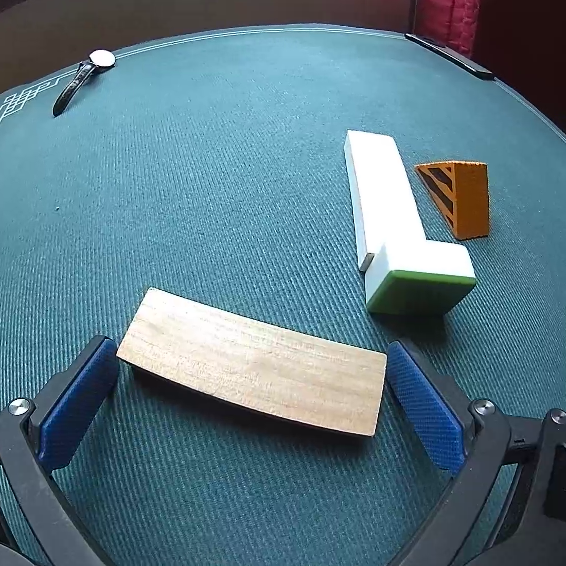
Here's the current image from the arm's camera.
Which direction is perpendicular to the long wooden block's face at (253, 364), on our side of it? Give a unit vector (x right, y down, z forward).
[0.07, -0.48, -0.88]

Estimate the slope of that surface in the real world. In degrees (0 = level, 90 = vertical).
2°

